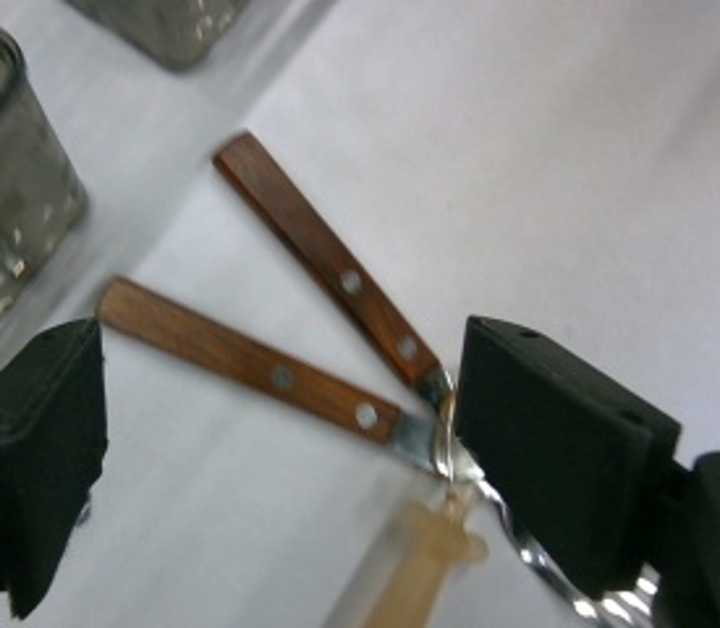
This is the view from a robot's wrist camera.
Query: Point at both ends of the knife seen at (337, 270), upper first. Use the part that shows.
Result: (228, 142) and (448, 402)
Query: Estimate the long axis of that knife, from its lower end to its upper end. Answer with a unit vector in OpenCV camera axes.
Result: [-0.64, -0.77, -0.03]
